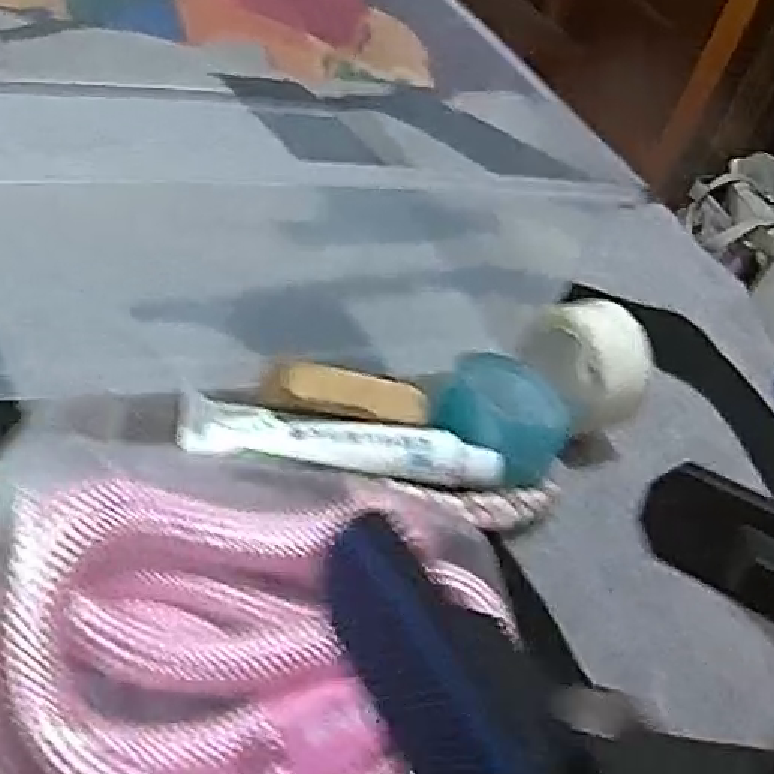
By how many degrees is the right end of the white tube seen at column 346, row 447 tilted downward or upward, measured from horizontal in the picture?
8° downward.
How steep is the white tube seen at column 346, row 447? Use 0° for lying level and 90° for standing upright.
9°.
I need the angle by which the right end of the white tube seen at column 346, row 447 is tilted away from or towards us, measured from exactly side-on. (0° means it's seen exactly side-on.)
12° away from us.
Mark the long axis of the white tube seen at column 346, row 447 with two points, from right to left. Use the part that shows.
column 514, row 470 and column 176, row 420
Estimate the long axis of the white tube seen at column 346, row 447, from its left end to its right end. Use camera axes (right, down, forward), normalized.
[0.96, 0.15, 0.24]
